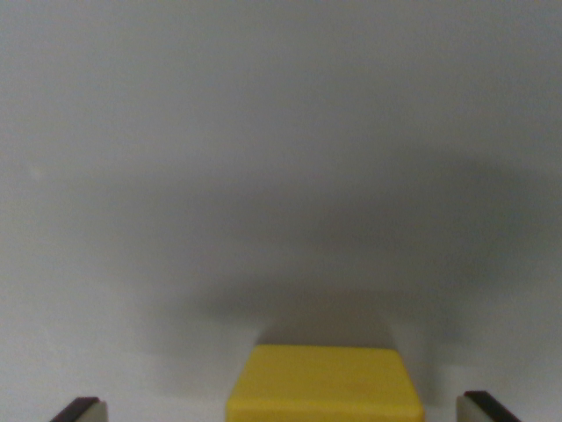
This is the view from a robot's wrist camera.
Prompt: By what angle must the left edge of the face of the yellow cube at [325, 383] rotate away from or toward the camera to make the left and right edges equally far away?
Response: Turn it 4° away from the camera.

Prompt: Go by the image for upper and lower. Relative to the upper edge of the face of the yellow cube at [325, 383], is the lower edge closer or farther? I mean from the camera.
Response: Closer.

